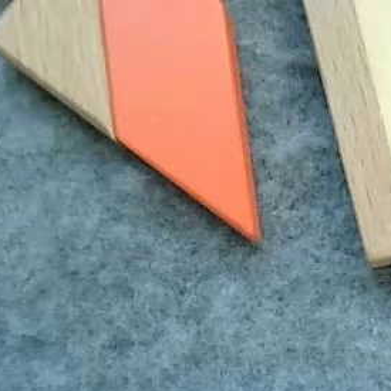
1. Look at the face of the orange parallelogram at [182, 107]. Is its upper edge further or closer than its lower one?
further
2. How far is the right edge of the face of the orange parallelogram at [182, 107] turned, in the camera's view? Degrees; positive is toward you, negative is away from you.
18
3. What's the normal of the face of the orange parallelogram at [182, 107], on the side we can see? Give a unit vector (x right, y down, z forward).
(-0.28, -0.24, -0.93)
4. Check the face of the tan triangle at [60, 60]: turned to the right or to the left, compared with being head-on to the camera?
to the left
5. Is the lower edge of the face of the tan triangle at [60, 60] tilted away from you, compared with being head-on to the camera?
nope
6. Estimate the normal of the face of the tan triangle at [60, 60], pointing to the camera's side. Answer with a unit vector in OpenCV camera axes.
(-0.29, -0.24, -0.93)
